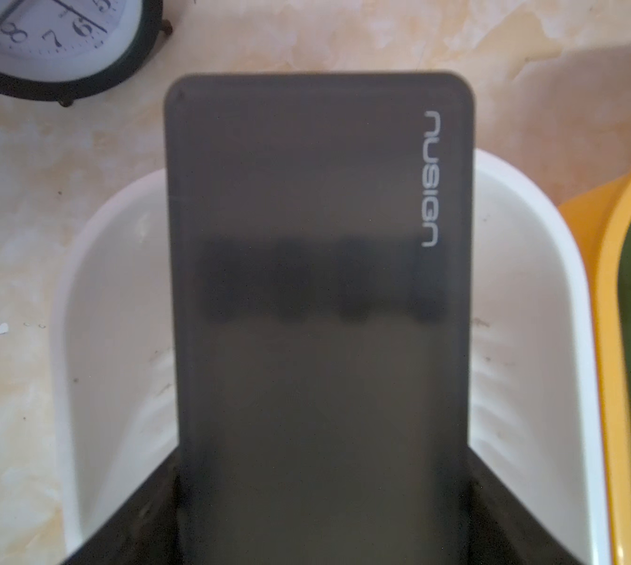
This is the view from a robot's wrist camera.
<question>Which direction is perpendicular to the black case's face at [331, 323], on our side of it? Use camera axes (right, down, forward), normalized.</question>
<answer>[0.00, 0.07, -1.00]</answer>
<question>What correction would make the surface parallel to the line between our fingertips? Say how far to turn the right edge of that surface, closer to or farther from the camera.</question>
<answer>turn it 1° closer to the camera</answer>
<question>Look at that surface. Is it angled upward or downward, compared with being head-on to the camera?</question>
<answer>down</answer>
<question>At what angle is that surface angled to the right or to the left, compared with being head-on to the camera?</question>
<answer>3° right</answer>
